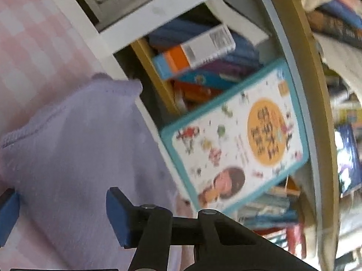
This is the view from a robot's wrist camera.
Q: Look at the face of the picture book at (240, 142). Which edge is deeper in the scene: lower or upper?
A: The lower edge
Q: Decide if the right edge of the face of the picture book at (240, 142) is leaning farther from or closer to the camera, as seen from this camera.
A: Farther from the camera
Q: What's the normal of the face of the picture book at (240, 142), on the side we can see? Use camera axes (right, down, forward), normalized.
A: [0.27, 0.34, -0.90]
